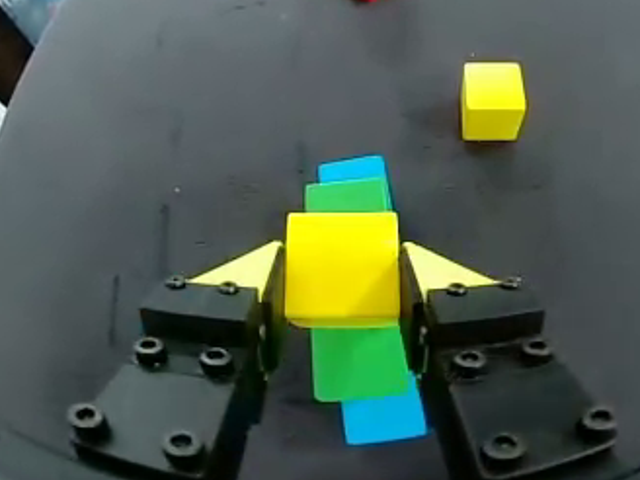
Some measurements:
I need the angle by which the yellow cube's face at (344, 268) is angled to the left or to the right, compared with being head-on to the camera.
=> 0°
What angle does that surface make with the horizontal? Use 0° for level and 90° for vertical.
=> 10°
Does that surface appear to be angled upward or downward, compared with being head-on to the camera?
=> upward
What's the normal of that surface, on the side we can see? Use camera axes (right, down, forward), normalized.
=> x=-0.05, y=-0.24, z=-0.97
